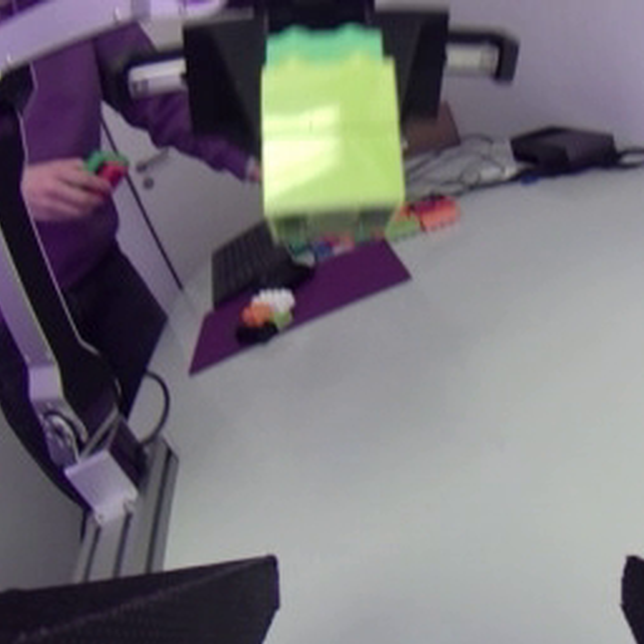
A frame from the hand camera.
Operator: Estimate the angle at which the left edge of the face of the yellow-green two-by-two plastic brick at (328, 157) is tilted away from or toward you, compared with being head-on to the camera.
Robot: away from me by 2 deg
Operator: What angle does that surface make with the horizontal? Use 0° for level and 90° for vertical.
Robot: 69 deg
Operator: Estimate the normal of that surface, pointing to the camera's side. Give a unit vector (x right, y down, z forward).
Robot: (-0.05, 0.05, -1.00)
